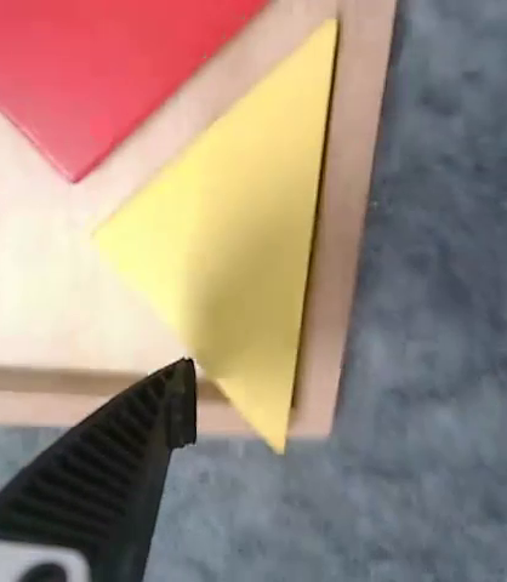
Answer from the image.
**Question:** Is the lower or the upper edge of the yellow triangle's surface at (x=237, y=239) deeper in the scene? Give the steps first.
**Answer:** Normal (right, down, forward): x=-0.06, y=0.35, z=-0.93
Result: the lower edge

